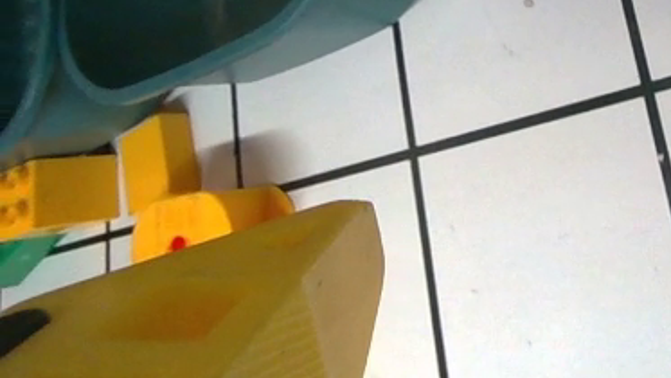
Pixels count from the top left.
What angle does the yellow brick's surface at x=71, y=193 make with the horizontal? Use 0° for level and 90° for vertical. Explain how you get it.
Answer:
Normal (right, down, forward): x=0.65, y=-0.12, z=-0.75
Up: x=-0.71, y=0.07, z=-0.70
Result: 87°
